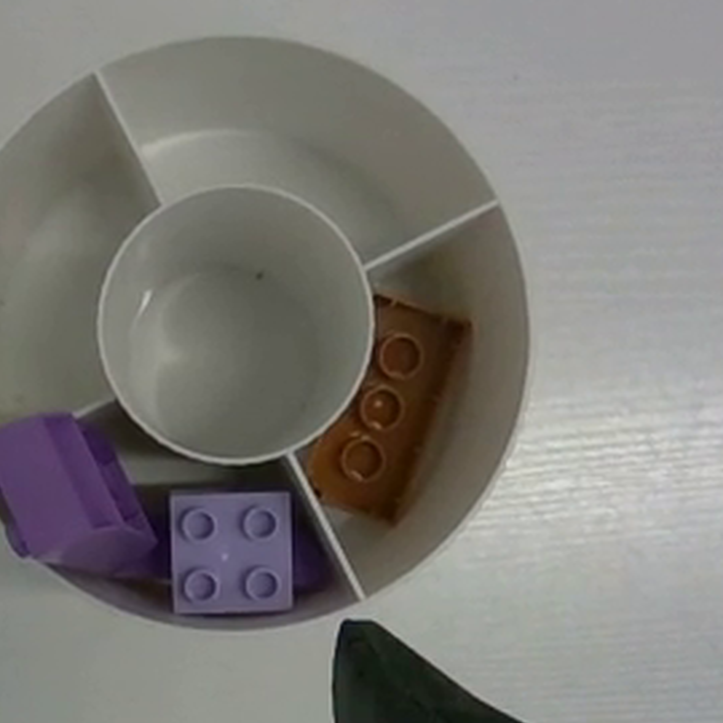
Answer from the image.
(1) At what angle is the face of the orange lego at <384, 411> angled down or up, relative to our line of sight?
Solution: down by 6 deg
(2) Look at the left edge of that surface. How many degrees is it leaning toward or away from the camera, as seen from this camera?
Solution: toward the camera by 10 deg
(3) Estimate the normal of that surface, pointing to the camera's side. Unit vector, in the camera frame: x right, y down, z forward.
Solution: [0.16, 0.05, -0.99]
